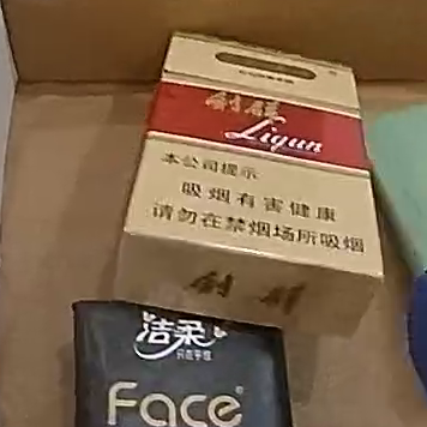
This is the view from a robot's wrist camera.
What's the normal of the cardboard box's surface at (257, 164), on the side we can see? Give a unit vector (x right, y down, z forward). [0.19, -0.70, -0.69]
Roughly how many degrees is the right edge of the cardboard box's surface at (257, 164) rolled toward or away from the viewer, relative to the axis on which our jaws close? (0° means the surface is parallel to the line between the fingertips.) away from the viewer by 8 degrees
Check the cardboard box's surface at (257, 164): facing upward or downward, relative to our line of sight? upward
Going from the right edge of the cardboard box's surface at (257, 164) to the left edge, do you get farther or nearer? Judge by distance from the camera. nearer
